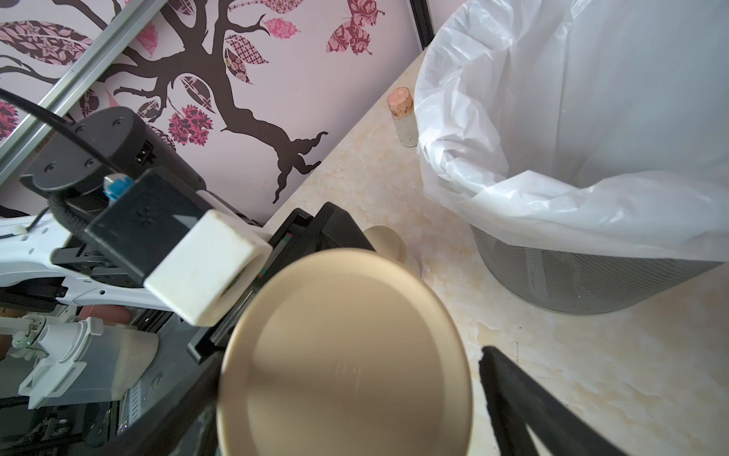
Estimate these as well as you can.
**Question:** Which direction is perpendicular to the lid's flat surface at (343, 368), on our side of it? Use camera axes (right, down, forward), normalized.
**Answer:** (0.02, -0.33, -0.94)

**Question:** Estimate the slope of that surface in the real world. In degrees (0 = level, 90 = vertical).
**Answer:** 28 degrees

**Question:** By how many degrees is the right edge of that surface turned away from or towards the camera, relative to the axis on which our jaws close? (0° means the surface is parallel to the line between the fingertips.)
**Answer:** 1 degree towards the camera

